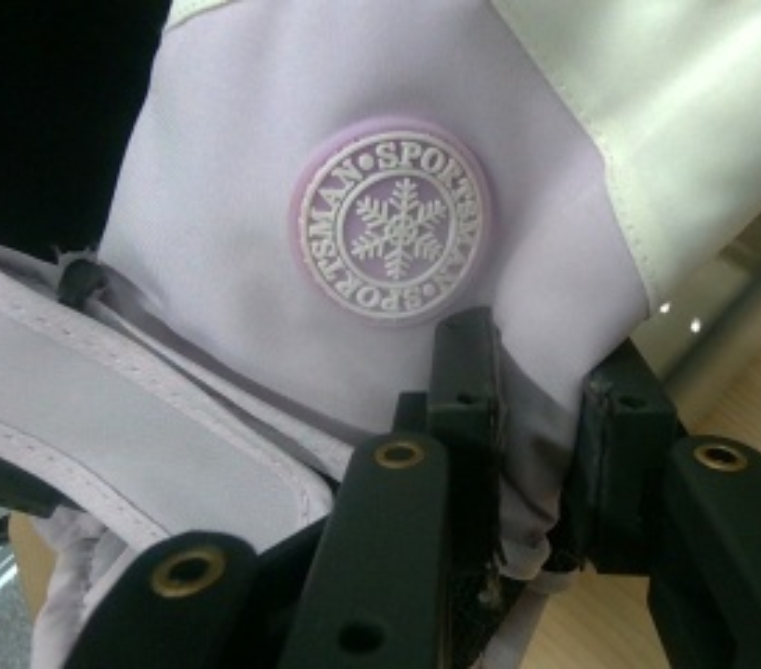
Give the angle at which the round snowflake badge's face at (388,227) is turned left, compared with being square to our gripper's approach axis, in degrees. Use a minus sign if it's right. -2
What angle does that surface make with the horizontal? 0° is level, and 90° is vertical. 51°.
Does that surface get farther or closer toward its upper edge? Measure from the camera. Closer.
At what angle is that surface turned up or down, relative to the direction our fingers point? 1° down.
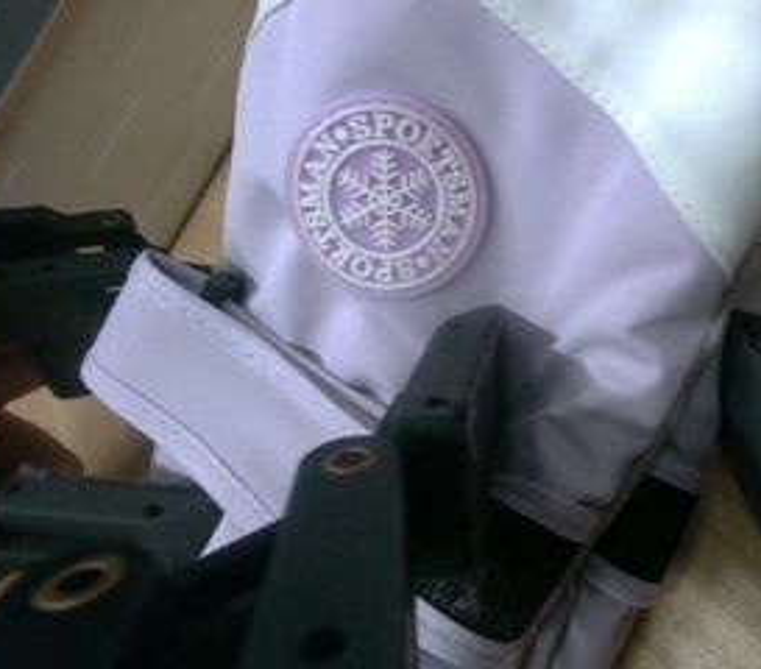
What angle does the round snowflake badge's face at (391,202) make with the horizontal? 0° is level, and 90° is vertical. 40°.
